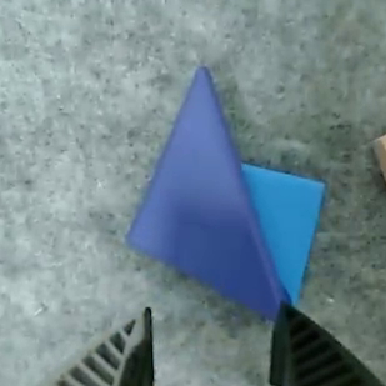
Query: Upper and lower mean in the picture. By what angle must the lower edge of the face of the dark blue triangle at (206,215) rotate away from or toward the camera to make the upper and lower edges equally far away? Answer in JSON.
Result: {"turn": "toward", "degrees": 4}
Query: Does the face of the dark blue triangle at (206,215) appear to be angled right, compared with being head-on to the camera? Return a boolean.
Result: False
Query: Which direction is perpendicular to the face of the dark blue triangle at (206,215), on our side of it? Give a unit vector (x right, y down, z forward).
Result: (-0.17, 0.03, -0.99)
